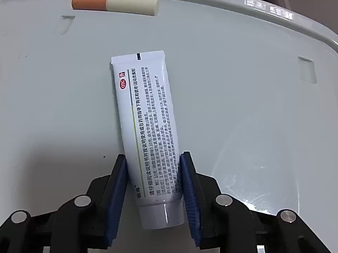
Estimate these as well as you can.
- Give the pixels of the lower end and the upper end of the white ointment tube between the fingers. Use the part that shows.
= (163,228) and (138,52)
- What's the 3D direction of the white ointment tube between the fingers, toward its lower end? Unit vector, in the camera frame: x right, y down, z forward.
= x=0.16, y=0.95, z=-0.28
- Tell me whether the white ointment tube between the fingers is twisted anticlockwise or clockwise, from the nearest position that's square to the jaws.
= Anticlockwise.
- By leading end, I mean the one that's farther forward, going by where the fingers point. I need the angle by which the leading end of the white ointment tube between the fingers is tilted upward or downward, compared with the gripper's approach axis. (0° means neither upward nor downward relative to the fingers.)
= 54° up.
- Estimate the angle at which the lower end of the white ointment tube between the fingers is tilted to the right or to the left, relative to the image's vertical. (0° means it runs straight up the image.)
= 8° right.
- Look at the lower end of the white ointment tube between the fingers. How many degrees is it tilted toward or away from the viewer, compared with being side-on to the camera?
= 16° toward.
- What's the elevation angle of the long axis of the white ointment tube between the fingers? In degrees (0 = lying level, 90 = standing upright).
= 4°.
